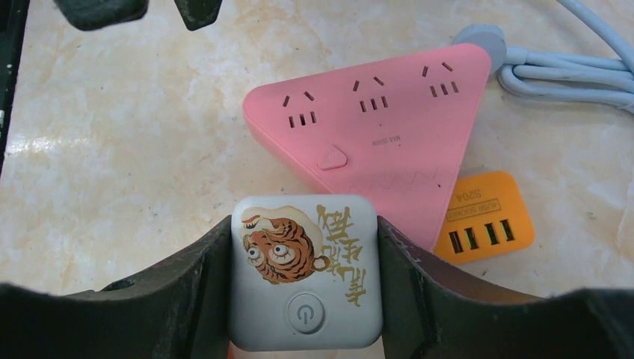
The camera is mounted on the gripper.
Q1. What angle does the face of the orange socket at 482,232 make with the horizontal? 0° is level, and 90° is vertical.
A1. 15°

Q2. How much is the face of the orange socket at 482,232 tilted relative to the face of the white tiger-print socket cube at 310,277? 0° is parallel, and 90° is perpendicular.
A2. 17°

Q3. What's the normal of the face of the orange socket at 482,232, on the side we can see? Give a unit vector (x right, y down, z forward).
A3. (-0.03, 0.01, -1.00)

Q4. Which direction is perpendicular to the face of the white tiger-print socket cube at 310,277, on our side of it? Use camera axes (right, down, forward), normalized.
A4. (0.04, -0.27, -0.96)

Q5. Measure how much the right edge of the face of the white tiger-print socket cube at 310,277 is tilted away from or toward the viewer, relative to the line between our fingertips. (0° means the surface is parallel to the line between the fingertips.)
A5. Away by 2°

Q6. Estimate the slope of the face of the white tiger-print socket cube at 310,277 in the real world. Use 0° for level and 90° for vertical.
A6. 6°

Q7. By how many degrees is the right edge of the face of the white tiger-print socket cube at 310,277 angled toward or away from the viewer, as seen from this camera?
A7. Away by 1°

